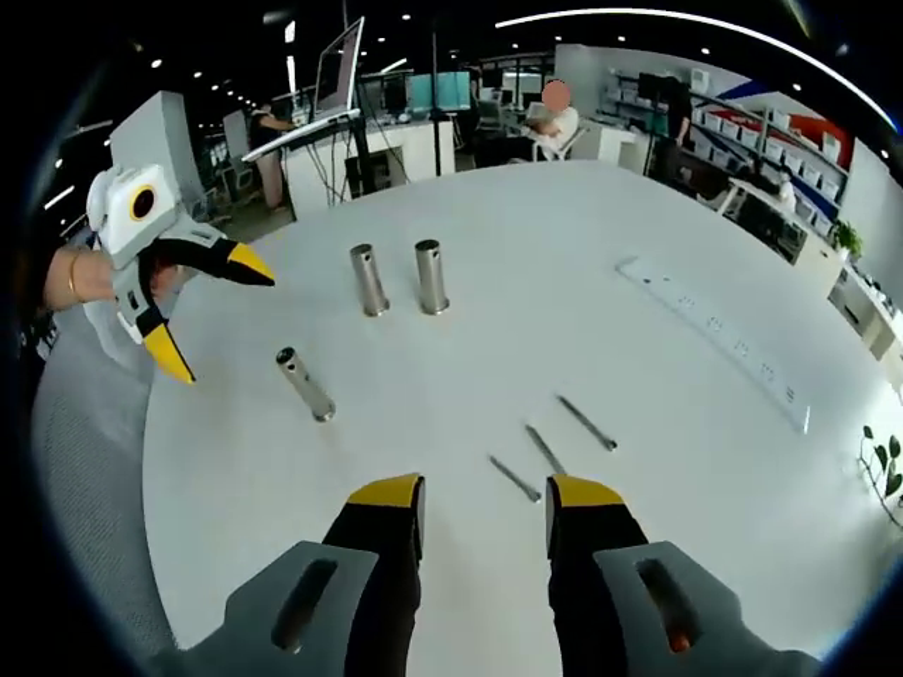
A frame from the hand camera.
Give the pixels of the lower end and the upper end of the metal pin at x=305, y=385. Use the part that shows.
x=331, y=417 and x=280, y=351

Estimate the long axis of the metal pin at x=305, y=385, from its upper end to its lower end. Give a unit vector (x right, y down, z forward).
(0.07, 0.67, 0.74)

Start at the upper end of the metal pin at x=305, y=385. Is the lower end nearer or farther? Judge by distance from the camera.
farther

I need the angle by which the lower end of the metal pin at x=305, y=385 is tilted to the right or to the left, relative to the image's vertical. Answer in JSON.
{"direction": "right", "degrees": 38}

